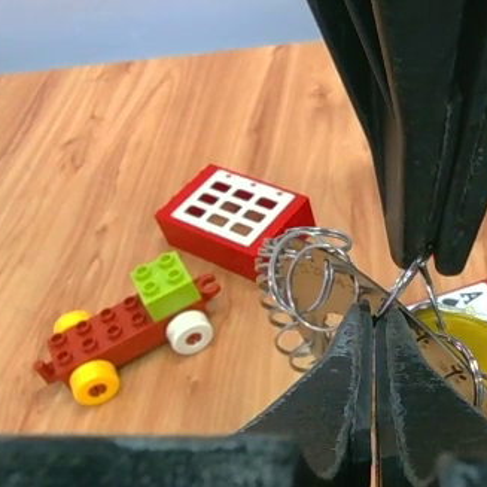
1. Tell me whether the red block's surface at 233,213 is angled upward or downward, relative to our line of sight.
upward
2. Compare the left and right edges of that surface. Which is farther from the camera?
the left edge
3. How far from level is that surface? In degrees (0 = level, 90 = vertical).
1 degree
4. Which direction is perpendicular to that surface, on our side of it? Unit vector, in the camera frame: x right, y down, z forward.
x=-0.27, y=-0.67, z=-0.70
